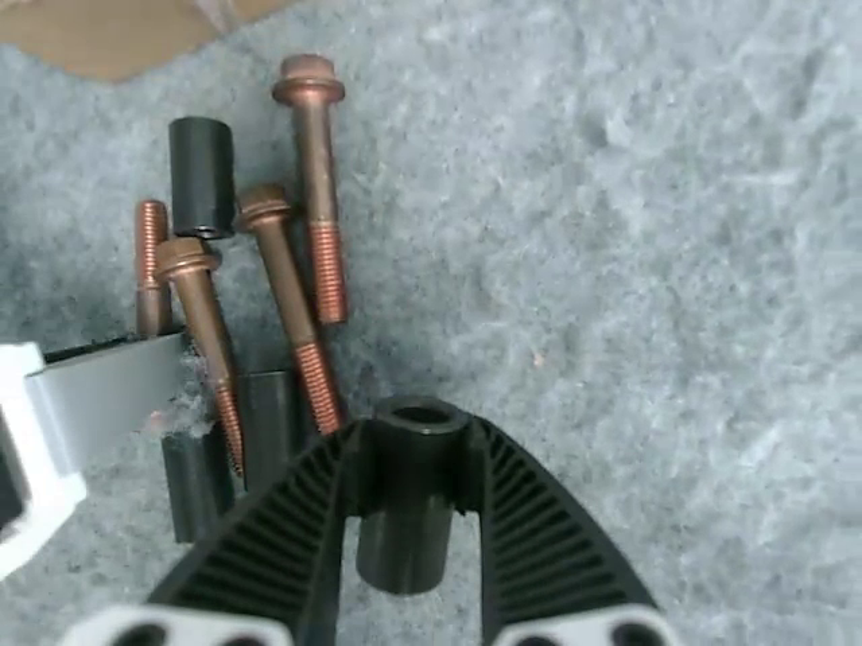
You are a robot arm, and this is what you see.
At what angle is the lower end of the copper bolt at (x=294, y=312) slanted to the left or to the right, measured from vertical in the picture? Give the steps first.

Ends: lower (x=333, y=432); upper (x=254, y=187)
Result: Right by 18 degrees

